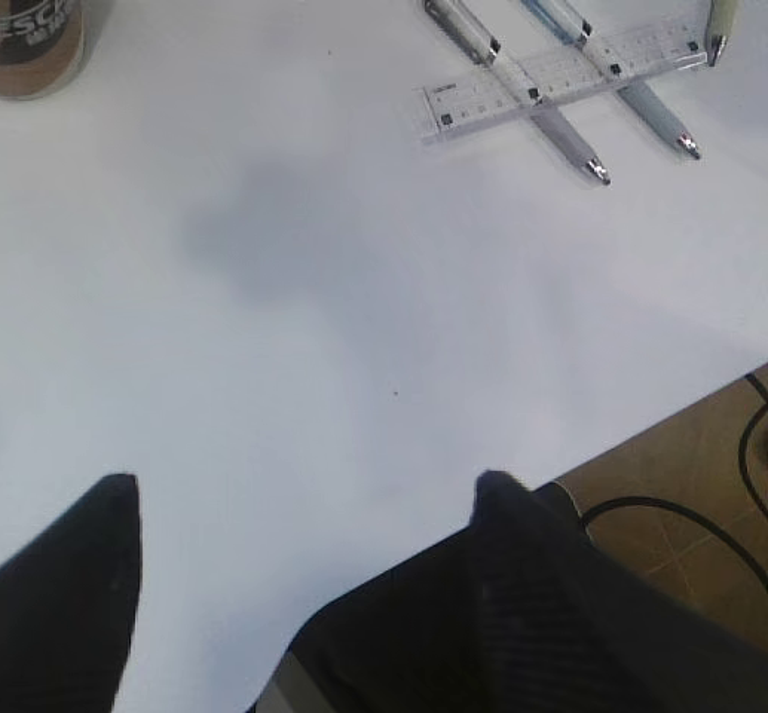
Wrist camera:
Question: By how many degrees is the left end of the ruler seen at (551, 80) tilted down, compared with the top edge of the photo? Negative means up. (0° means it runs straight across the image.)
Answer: 17

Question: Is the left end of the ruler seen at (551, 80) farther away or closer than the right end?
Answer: closer

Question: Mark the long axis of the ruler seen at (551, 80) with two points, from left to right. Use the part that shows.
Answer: (417, 121) and (704, 33)

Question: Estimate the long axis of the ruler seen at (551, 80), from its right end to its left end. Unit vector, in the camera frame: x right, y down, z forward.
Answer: [-0.88, 0.34, -0.32]

